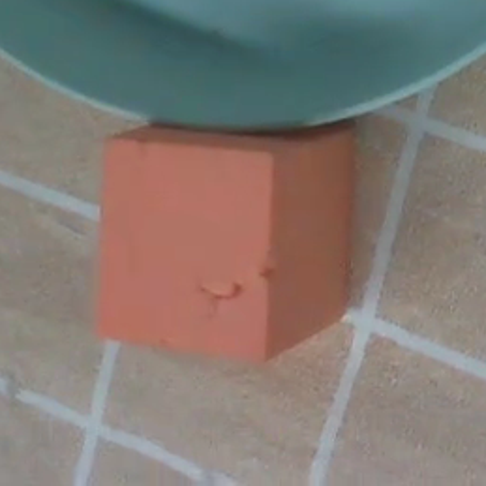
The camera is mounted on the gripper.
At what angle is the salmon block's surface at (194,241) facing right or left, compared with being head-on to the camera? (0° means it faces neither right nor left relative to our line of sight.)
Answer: 28 deg left.
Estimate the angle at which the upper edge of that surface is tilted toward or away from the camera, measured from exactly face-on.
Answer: 13 deg toward.
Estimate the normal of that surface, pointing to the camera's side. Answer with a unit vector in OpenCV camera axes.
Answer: x=-0.44, y=0.20, z=-0.87
